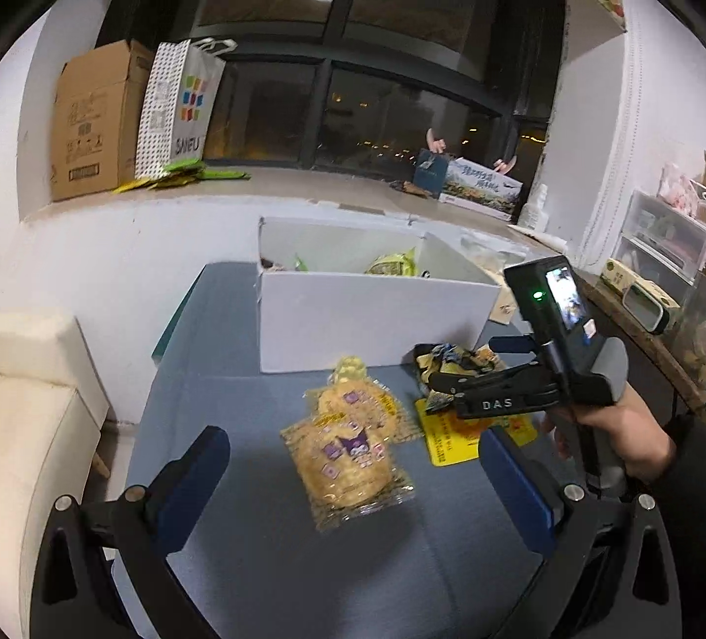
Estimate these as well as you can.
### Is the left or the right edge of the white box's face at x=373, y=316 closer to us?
Left.

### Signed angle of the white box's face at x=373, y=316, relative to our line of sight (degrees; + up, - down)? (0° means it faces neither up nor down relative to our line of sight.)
-36

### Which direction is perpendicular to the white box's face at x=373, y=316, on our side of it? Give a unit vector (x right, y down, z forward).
x=0.28, y=0.56, z=-0.78

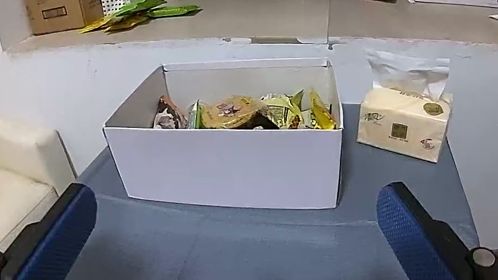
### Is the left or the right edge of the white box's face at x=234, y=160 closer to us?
Right.

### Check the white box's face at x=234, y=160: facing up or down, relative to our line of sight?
Down.

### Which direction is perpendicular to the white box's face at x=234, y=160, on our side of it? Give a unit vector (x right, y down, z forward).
x=-0.14, y=0.58, z=-0.80

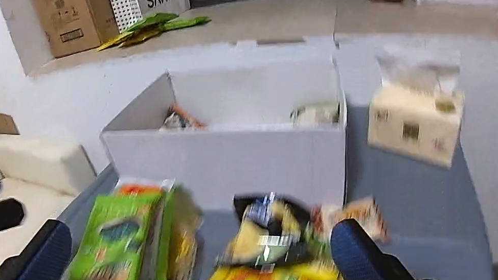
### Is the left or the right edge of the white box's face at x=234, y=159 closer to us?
Right.

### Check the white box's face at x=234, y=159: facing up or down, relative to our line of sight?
Down.

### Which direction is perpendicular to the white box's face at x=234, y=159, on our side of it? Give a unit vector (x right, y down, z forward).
x=-0.20, y=0.55, z=-0.81

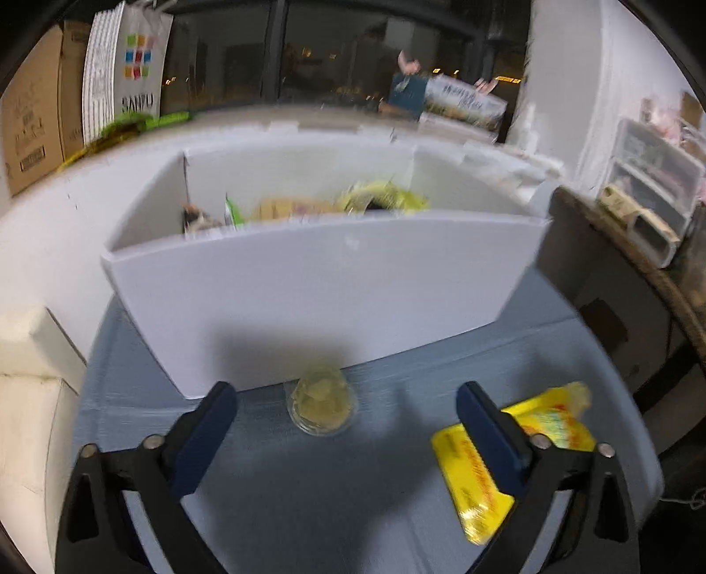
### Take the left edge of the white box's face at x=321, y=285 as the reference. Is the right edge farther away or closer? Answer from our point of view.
Farther away.

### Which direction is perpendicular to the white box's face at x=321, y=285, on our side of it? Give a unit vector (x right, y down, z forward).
x=0.36, y=0.64, z=-0.68

